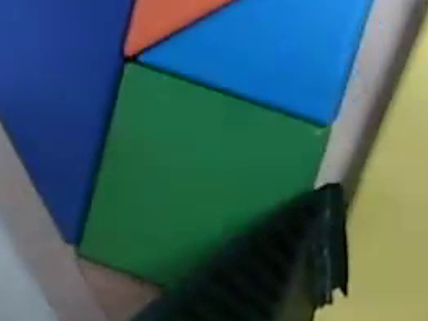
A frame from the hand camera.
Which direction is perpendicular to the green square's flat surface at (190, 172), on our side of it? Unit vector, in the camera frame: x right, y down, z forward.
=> x=-0.34, y=0.21, z=-0.92
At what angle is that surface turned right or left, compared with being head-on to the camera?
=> left by 22°
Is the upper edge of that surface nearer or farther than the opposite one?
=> nearer
